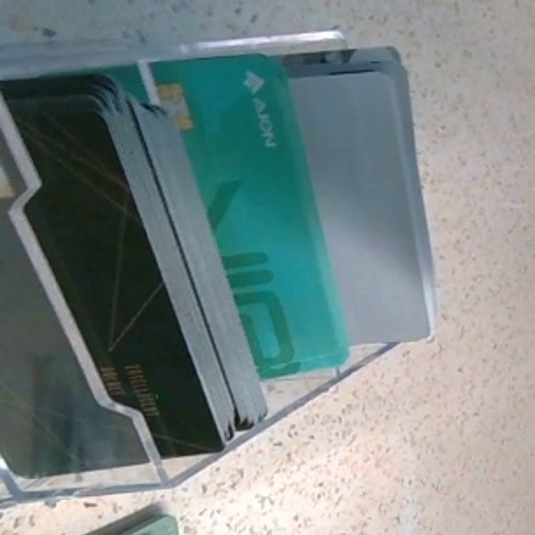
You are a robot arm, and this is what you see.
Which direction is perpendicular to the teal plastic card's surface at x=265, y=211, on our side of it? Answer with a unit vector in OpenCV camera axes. (-0.06, 0.28, -0.96)
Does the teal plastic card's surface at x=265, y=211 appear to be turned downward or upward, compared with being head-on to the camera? Down
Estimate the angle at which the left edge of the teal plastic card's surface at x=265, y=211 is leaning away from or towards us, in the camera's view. Away by 4°
